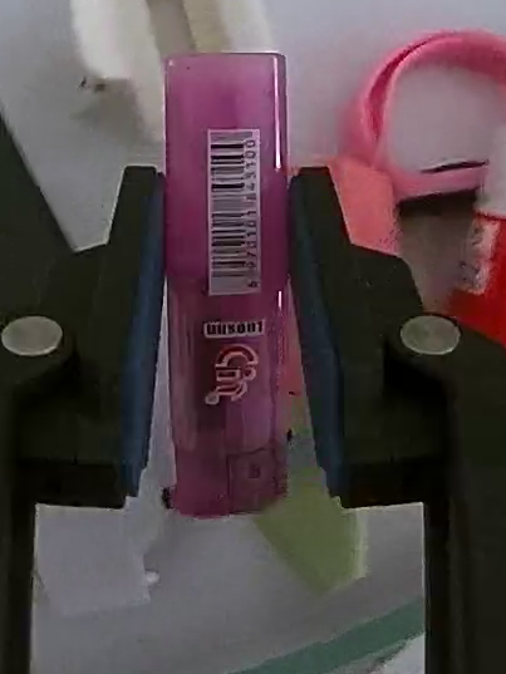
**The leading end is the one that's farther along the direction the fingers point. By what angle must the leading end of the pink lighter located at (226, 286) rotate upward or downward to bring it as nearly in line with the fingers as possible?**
Turn it 64 degrees downward

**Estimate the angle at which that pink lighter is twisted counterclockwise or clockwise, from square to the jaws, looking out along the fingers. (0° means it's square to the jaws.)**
1 degree counterclockwise

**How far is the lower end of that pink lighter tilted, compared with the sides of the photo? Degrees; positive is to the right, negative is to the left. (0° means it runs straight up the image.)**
0

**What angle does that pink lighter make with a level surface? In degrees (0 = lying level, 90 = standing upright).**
16 degrees

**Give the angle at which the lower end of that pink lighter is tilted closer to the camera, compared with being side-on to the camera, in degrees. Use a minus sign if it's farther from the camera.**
-12

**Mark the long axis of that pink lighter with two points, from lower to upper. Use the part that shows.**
(227, 516) and (224, 53)

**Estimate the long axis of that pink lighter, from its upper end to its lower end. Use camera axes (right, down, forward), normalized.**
(0.00, 0.97, 0.25)

